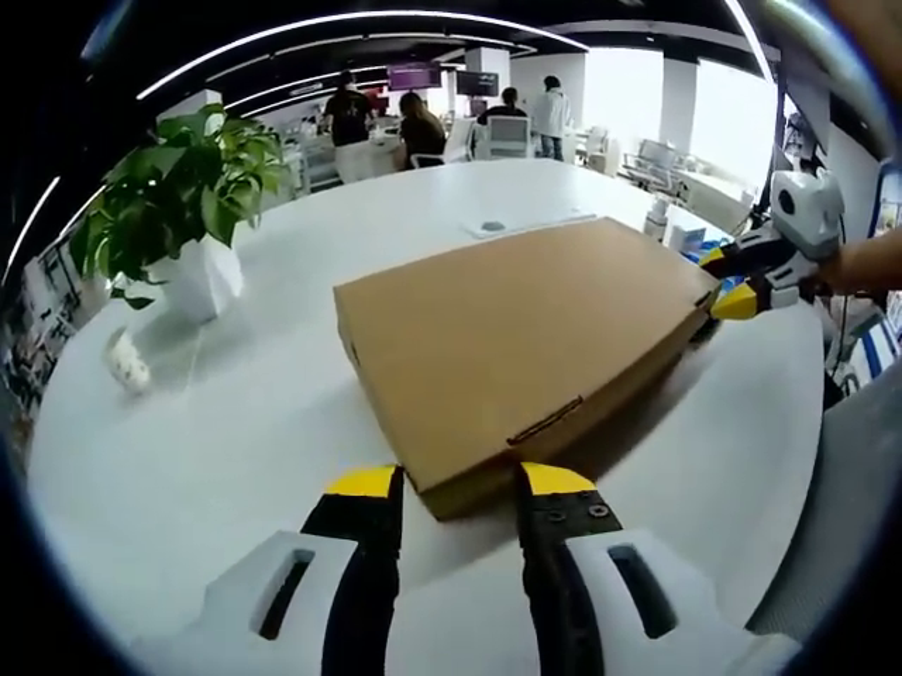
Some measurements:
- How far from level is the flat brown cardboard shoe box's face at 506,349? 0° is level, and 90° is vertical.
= 1 degree
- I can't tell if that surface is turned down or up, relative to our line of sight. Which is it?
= Up
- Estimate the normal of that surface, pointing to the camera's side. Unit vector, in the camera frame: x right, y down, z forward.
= (-0.05, -0.70, -0.71)
